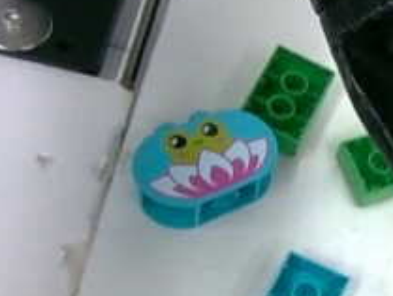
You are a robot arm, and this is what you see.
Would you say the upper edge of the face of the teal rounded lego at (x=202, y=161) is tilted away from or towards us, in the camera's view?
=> away
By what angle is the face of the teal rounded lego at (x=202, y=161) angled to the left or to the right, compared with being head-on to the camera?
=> 1 degree right
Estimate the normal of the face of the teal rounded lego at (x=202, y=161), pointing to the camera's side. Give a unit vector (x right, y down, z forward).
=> [0.01, -0.43, -0.90]
